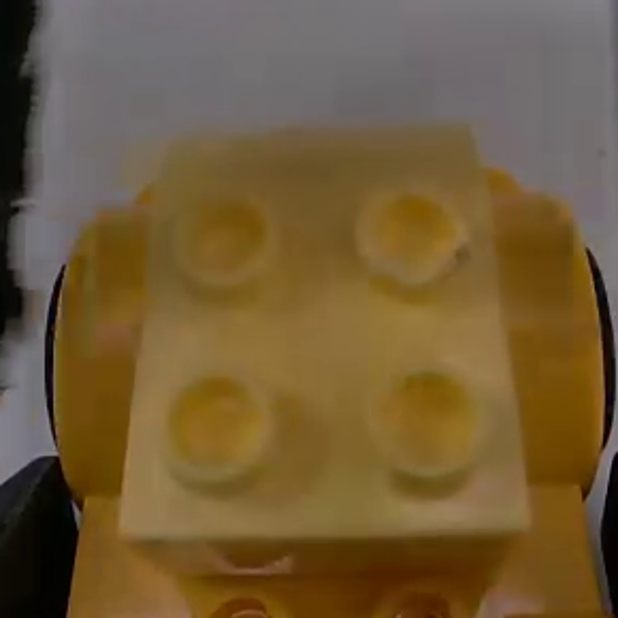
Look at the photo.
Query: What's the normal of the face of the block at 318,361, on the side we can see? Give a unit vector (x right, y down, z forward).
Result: (-0.07, -0.35, -0.93)
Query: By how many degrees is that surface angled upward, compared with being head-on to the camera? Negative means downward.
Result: 17
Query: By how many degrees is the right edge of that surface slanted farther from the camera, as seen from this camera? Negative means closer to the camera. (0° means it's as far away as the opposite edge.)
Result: -3
